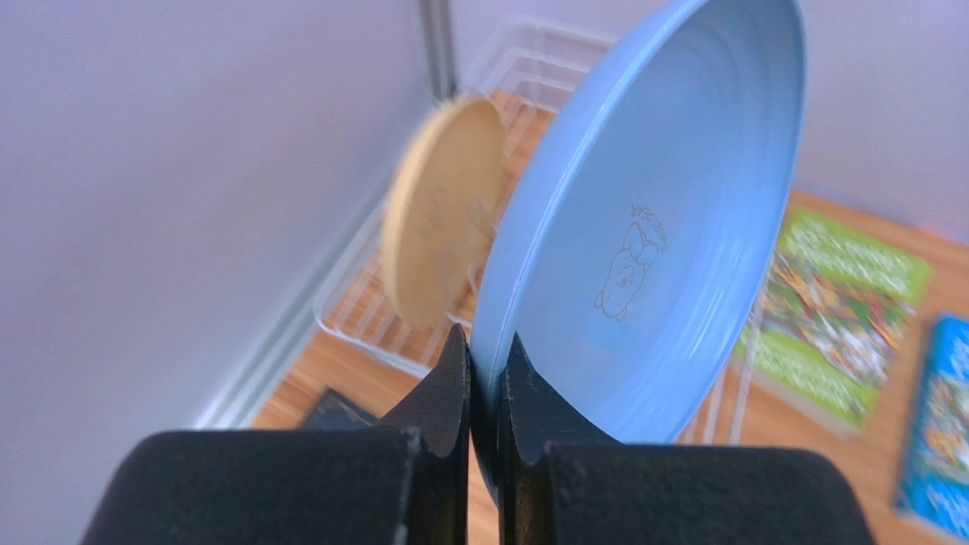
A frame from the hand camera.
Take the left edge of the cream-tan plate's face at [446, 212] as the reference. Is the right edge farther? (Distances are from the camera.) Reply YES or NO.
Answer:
YES
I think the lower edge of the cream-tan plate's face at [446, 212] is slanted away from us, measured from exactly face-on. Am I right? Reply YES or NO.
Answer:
YES
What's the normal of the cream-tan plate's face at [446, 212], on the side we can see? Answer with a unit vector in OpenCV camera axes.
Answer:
(0.90, 0.33, -0.29)
